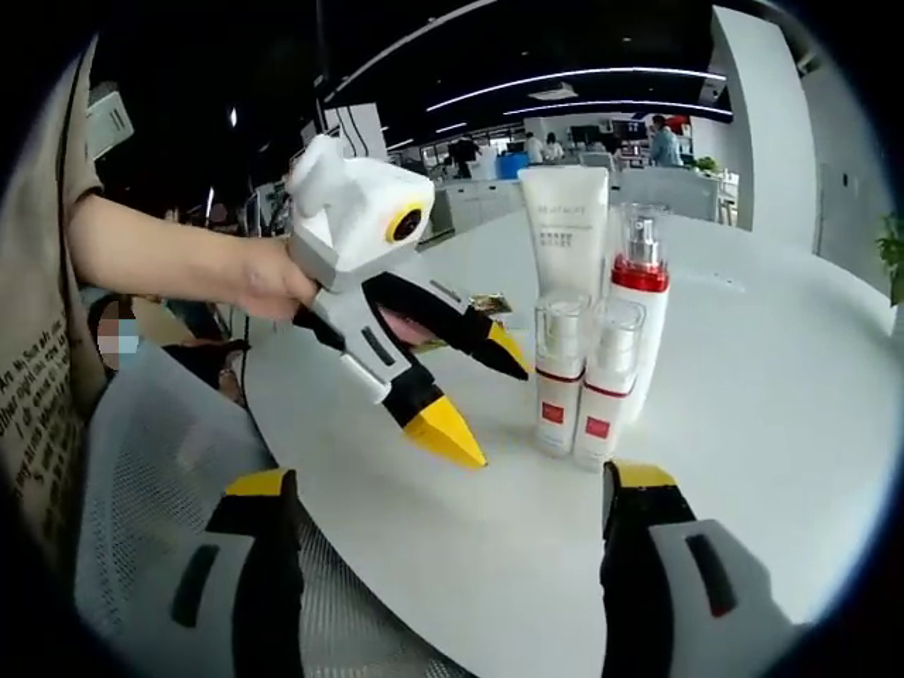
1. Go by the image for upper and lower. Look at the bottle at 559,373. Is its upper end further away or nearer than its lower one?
nearer
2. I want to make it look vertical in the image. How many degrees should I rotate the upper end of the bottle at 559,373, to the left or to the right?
turn it 4° left
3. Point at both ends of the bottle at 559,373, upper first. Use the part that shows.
562,291 and 550,455
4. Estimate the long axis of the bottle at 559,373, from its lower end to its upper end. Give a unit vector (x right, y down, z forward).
x=-0.13, y=-0.88, z=-0.46
